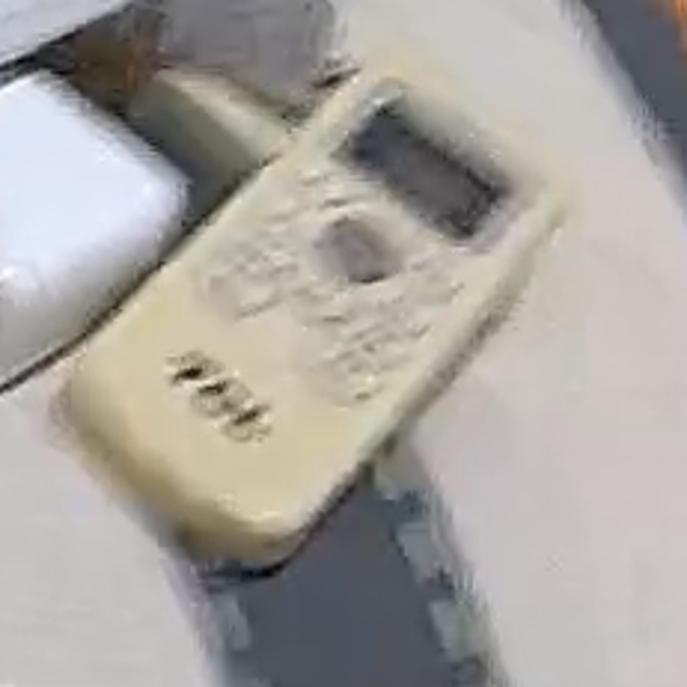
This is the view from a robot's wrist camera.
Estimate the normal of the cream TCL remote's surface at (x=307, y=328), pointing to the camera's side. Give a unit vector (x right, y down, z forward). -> (0.29, -0.62, -0.73)
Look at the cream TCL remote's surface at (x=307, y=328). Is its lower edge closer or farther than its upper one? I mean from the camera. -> closer
